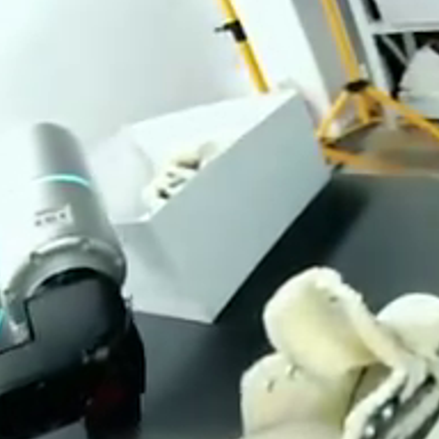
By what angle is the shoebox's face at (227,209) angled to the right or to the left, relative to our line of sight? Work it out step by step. Normal (right, down, forward): [0.71, 0.01, -0.70]
Result: 46° right
